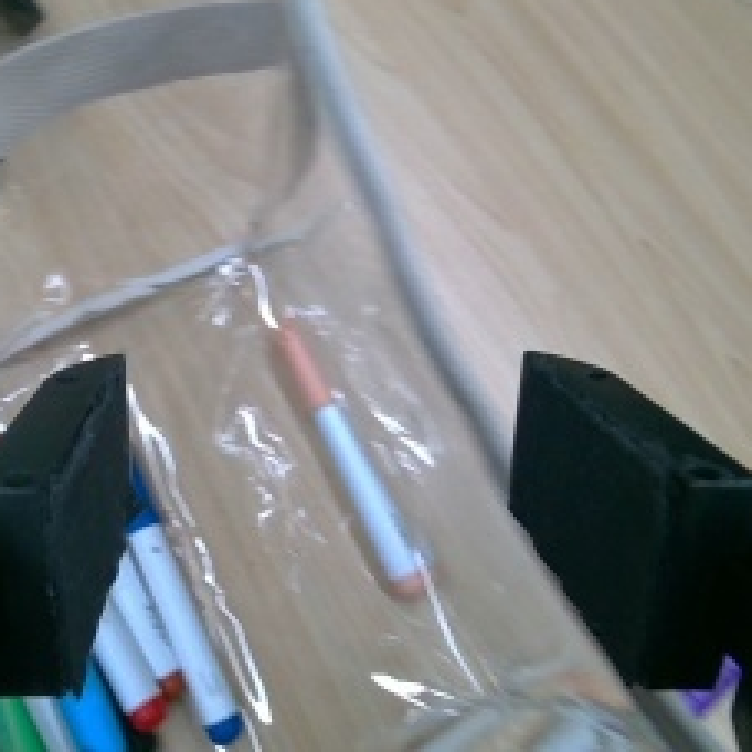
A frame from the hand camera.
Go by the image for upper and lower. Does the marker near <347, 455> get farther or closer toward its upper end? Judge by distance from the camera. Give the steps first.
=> Ends: upper <279, 323>; lower <419, 596>
Axis, lower to upper (right, down, forward): x=-0.46, y=-0.83, z=0.31
Result: Farther.
